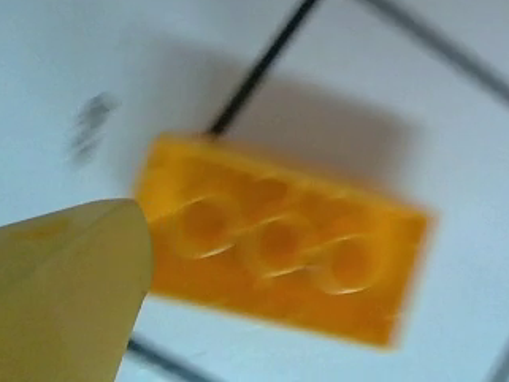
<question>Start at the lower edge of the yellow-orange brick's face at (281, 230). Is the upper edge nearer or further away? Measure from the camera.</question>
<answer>Nearer.</answer>
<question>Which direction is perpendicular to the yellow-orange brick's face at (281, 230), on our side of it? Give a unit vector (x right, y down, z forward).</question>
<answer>(-0.02, 0.19, -0.98)</answer>
